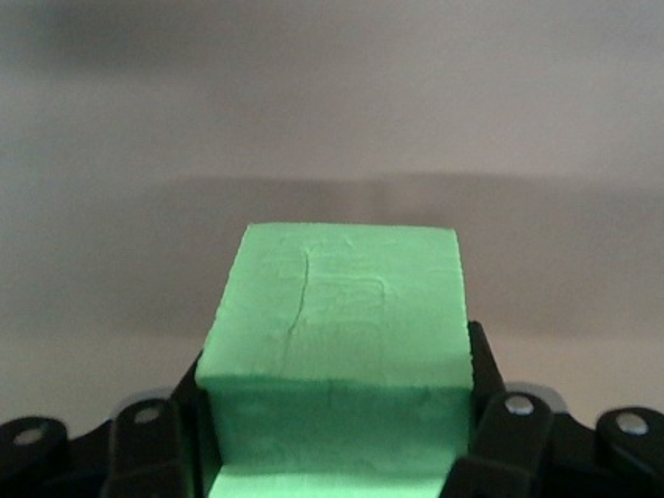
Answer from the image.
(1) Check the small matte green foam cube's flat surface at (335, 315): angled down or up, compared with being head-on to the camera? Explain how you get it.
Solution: Normal (right, down, forward): x=0.00, y=-0.80, z=-0.60
Result: Up
